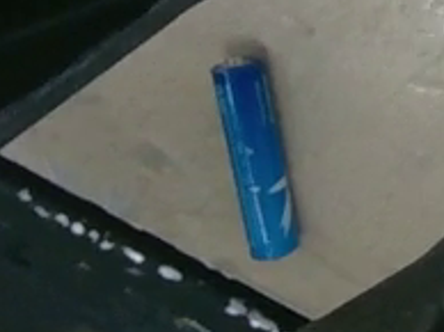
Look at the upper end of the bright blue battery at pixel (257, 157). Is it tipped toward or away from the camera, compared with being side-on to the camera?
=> toward
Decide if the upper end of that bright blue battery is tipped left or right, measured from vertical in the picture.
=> left
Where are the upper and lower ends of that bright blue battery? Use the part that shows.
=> (235, 58) and (279, 257)
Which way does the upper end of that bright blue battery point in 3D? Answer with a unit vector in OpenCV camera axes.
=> x=-0.22, y=-0.95, z=-0.21
